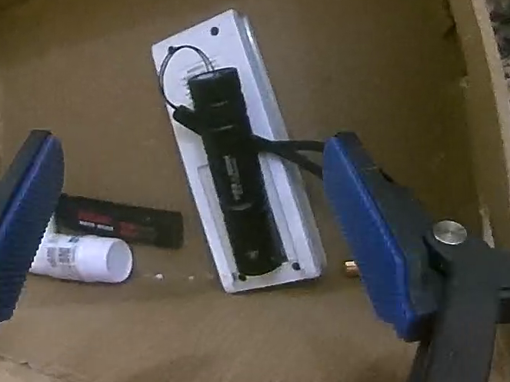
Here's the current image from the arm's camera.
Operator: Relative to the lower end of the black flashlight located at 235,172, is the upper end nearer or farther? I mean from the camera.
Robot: Nearer
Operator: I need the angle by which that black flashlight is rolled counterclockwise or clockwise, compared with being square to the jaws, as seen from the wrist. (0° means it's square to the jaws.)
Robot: 16 degrees counterclockwise
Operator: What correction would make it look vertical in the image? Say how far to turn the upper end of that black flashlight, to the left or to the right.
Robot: Turn it 15 degrees to the right
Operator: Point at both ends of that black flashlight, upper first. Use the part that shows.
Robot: 206,67 and 263,275
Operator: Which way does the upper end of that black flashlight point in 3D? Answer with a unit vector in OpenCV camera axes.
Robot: x=-0.25, y=-0.93, z=-0.26
